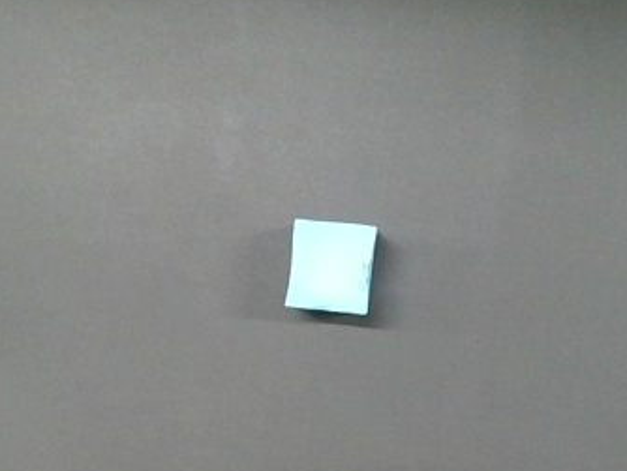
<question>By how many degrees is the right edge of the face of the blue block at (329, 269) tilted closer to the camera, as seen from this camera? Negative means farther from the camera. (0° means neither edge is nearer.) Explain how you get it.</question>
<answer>Normal (right, down, forward): x=-0.09, y=-0.08, z=-0.99
Result: 4</answer>
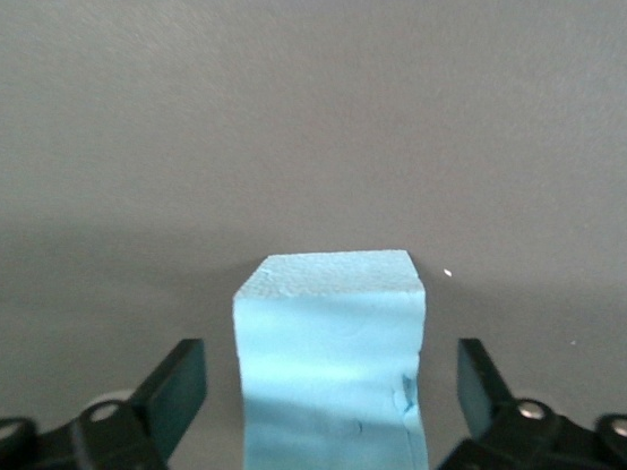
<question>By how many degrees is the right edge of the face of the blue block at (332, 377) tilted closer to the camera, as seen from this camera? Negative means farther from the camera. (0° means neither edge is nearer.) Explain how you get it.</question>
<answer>Normal (right, down, forward): x=-0.09, y=0.16, z=-0.98
Result: 3</answer>
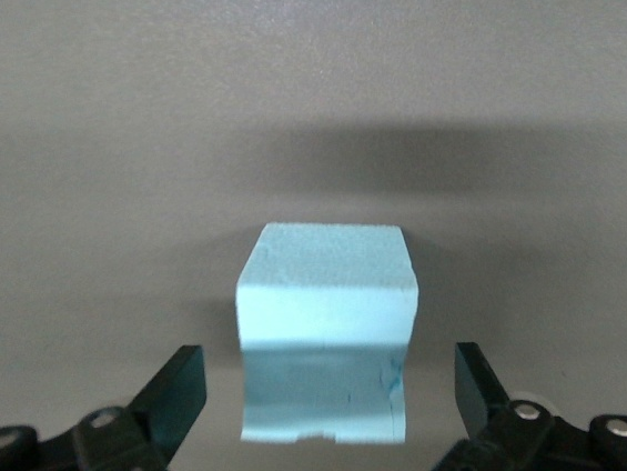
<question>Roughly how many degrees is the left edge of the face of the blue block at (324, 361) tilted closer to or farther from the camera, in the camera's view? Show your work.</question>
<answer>Normal (right, down, forward): x=-0.10, y=0.31, z=-0.94
Result: 5 deg farther</answer>
